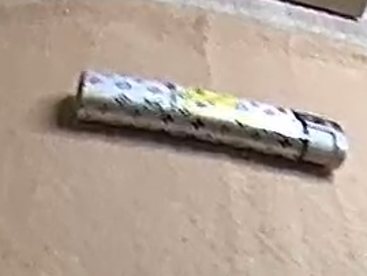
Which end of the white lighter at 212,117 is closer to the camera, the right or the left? Left.
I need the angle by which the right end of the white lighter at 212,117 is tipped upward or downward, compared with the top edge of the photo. Down by 12°.
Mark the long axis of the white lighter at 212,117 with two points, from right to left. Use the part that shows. 347,151 and 75,92
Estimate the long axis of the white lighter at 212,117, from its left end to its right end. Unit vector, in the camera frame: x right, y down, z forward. [0.97, 0.22, 0.12]
